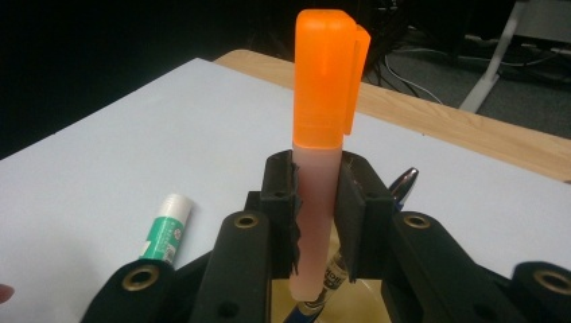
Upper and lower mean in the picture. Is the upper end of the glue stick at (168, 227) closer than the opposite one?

No.

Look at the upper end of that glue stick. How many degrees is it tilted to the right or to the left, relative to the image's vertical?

Right by 22°.

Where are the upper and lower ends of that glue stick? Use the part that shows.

(181, 195) and (154, 262)

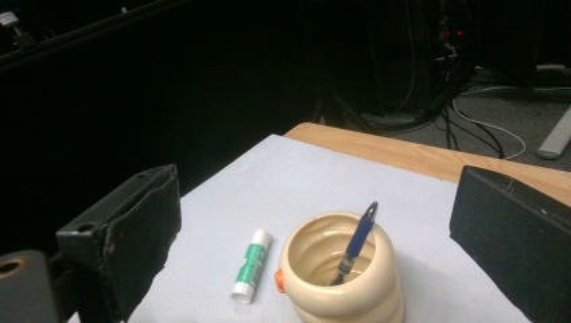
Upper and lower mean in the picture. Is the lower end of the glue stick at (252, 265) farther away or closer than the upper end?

Closer.

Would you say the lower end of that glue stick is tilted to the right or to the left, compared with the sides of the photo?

Left.

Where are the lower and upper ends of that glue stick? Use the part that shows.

(239, 302) and (264, 231)

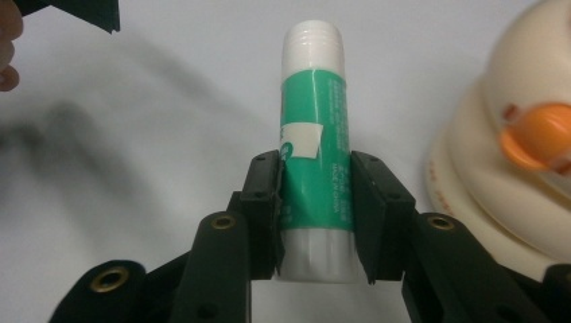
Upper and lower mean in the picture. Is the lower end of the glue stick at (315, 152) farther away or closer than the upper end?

Closer.

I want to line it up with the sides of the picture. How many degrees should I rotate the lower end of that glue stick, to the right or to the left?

Turn it left by 2°.

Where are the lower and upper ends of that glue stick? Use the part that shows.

(319, 281) and (311, 20)

